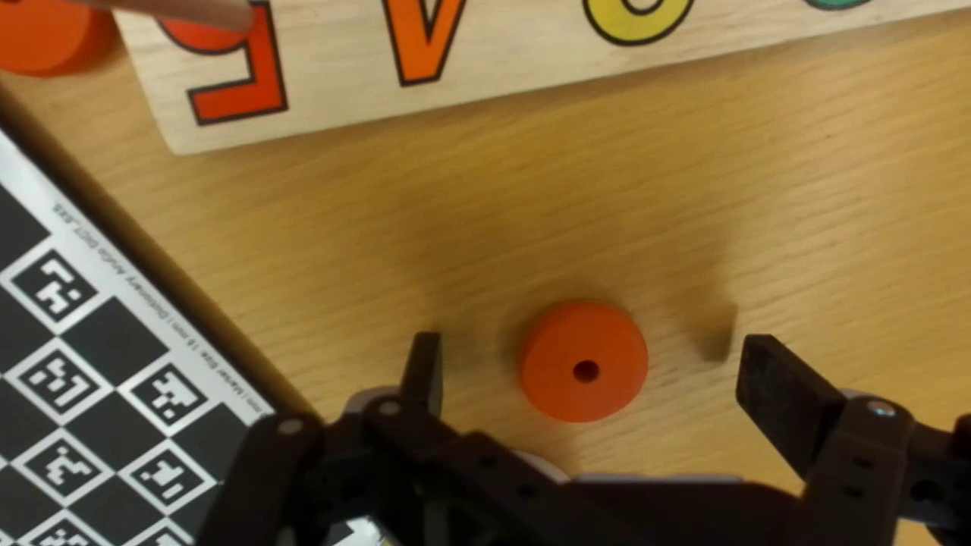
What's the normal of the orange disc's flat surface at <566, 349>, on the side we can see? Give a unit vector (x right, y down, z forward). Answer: [0.03, 0.34, -0.94]
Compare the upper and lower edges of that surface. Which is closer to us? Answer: upper
